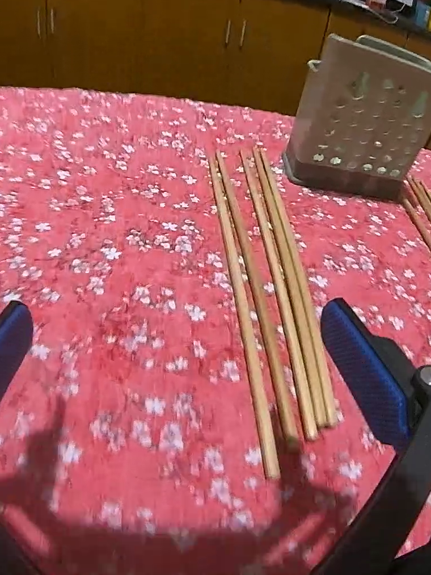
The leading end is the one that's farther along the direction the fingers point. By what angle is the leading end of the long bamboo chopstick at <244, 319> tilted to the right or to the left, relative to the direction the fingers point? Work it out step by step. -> Ends: upper <210, 157>; lower <271, 479>
Axis, lower to upper (right, down, forward): x=-0.13, y=-0.82, z=0.57
Fingers: x=-0.11, y=-0.48, z=0.87
Result: 3 degrees left
